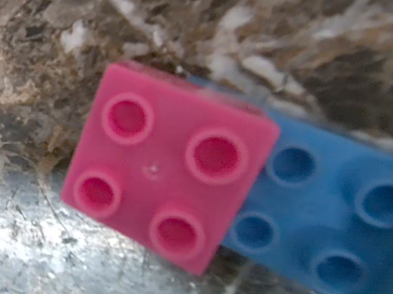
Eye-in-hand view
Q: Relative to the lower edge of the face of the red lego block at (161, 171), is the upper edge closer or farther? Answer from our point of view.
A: Closer.
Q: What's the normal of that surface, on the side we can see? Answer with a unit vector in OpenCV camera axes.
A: x=0.00, y=0.26, z=-0.96
